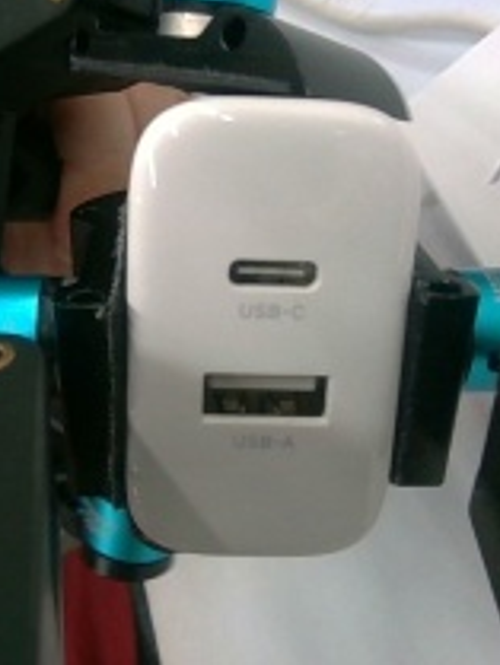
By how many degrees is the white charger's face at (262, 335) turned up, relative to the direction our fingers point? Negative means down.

7

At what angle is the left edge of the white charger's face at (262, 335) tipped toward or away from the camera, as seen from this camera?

7 deg toward

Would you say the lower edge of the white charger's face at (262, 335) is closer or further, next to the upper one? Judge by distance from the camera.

further

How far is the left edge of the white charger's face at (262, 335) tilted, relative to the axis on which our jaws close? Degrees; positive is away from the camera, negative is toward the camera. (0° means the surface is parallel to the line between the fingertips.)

0

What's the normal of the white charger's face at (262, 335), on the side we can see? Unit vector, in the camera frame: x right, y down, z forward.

(0.11, 0.26, -0.96)

